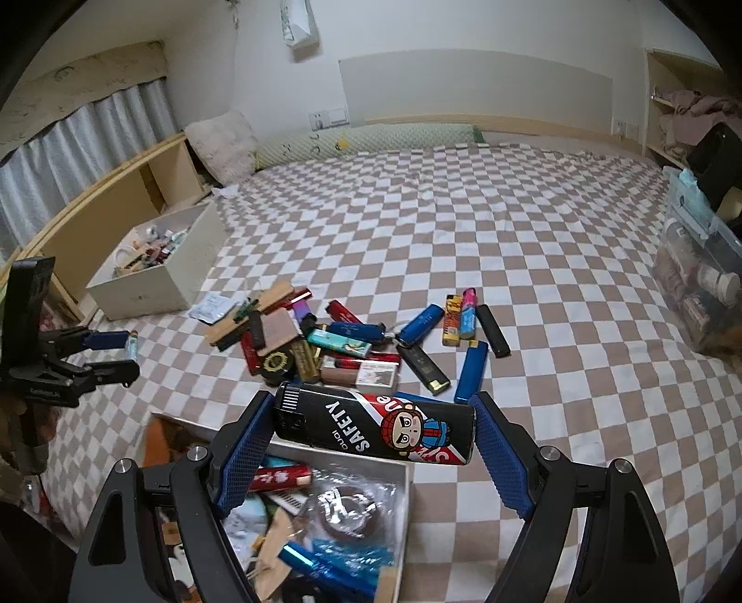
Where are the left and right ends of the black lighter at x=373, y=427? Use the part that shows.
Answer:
x=273, y=406 and x=474, y=438
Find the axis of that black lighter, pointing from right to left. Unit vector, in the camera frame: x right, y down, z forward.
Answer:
[-0.98, -0.11, 0.15]
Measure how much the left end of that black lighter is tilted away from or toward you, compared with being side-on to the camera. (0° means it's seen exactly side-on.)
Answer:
Away from me by 5°.
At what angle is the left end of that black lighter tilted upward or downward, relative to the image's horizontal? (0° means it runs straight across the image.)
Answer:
Upward by 9°.
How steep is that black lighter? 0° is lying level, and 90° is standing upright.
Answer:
9°.
